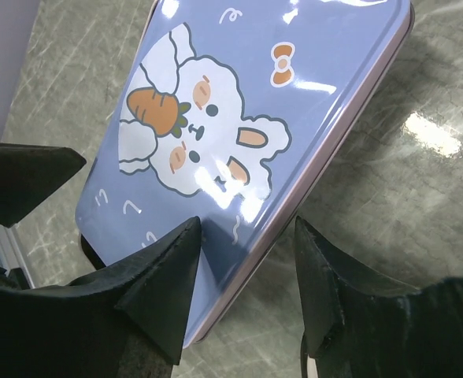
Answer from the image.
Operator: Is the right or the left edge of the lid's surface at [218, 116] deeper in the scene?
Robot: Left
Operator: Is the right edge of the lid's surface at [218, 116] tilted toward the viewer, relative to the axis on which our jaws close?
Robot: Yes
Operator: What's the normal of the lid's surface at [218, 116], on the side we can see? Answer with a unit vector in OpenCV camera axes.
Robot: x=-0.55, y=0.01, z=-0.83
